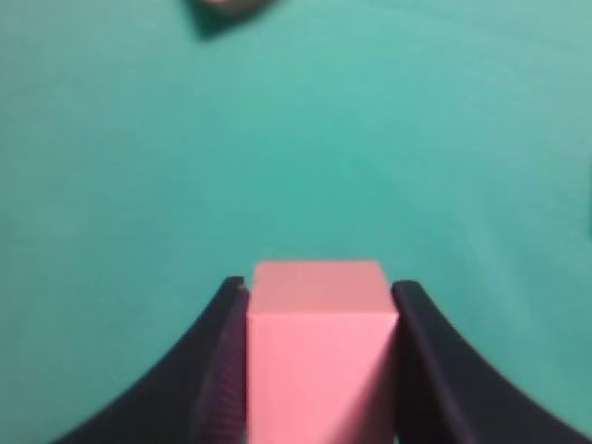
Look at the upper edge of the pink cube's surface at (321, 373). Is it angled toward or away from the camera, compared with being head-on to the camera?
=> toward the camera
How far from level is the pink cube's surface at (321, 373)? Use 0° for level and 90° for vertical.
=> 12 degrees
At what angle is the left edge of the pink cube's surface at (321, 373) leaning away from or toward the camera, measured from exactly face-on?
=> toward the camera by 4 degrees
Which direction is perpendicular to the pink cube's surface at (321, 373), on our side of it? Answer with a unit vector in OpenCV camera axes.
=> (0.01, 0.16, -0.99)
